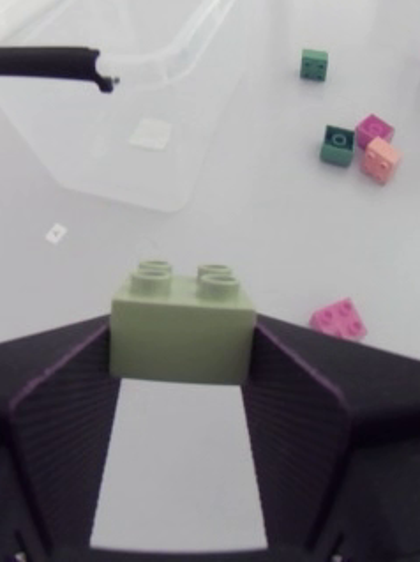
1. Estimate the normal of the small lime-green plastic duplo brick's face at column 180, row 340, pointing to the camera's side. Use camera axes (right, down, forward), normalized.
[0.07, 0.30, -0.95]
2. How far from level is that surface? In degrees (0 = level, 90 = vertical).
42°
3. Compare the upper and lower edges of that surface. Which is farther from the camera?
Lower
